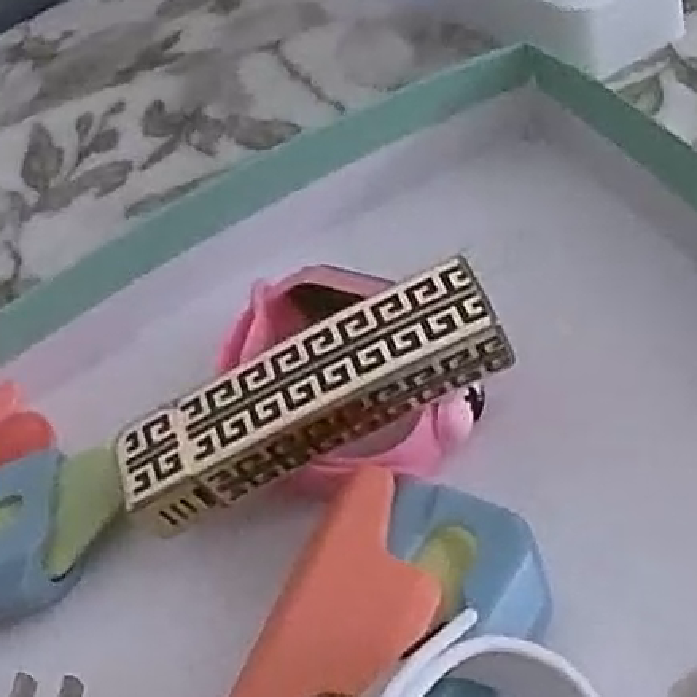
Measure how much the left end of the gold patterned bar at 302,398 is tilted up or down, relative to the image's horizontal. 28° down.
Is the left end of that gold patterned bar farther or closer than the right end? Farther.
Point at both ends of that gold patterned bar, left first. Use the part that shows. 117,501 and 491,305
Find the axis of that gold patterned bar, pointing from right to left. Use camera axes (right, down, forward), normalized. (-0.88, 0.46, 0.09)
